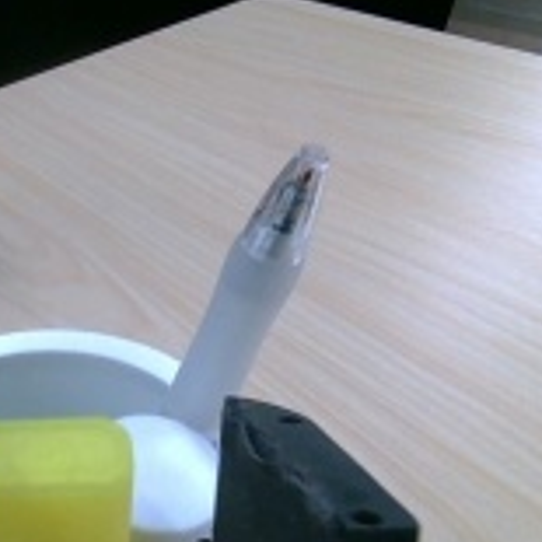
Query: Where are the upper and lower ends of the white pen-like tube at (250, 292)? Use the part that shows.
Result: (318, 147) and (187, 425)
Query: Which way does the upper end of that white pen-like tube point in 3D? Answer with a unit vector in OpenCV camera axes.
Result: x=0.37, y=-0.84, z=-0.40
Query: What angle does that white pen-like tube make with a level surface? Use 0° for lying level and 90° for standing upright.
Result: 69°.
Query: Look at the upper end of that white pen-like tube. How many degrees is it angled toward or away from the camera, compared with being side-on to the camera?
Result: 26° toward the camera.
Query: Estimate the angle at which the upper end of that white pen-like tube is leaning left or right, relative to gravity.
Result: 20° right.
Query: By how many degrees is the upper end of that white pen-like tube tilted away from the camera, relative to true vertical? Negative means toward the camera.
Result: 8
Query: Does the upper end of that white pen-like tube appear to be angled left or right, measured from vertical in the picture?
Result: Right.
